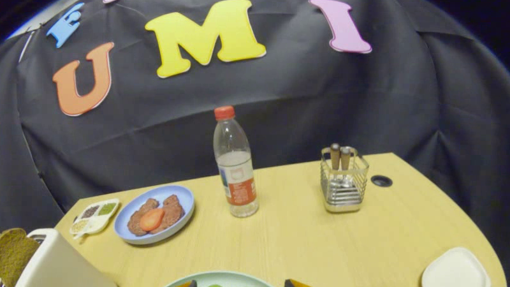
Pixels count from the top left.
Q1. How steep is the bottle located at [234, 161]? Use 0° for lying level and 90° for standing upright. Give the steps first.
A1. Ends: upper [224, 106]; lower [244, 217]
Axis, lower to upper (right, down, forward): (-0.12, -0.98, -0.18)
Up: (-0.16, -0.94, -0.29)
Result: 83 degrees

